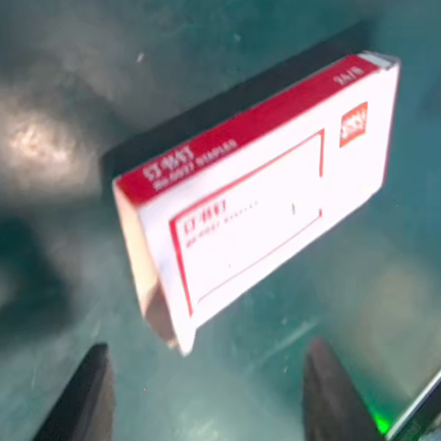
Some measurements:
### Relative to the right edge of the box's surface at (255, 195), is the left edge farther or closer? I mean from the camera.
Closer.

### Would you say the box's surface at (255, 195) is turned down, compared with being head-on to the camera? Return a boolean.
True

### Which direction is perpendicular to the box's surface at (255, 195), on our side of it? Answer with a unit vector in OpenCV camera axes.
x=0.59, y=0.52, z=-0.61

